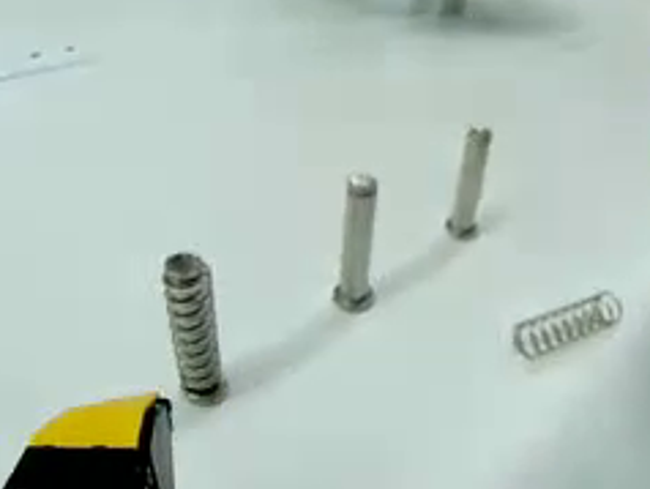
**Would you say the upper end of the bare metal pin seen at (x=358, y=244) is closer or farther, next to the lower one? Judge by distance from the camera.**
closer

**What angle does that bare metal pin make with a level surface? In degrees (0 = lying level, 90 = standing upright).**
88°

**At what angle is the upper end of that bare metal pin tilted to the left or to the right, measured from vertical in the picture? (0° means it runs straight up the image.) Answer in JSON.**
{"direction": "right", "degrees": 4}

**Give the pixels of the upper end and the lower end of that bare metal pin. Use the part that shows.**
(x=362, y=175) and (x=354, y=312)

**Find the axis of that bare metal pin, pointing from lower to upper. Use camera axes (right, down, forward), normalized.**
(0.03, -0.79, -0.61)

